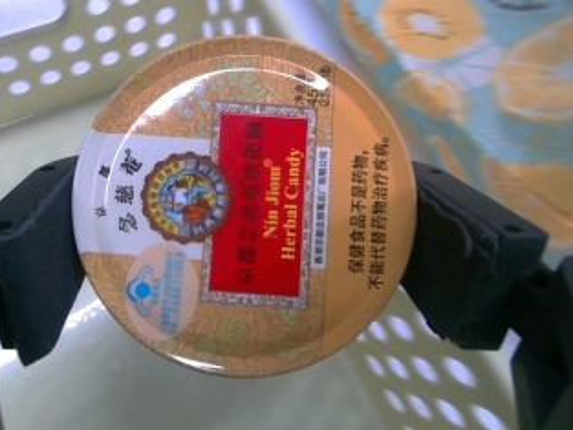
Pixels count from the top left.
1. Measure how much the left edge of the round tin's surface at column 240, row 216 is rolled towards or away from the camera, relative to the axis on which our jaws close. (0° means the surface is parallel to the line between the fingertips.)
0 degrees.
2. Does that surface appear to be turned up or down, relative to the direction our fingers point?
Up.
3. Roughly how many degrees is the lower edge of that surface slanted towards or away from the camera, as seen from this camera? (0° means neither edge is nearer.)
Towards by 5 degrees.
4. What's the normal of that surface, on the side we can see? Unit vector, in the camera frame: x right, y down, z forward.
(0.19, -0.09, -0.98)
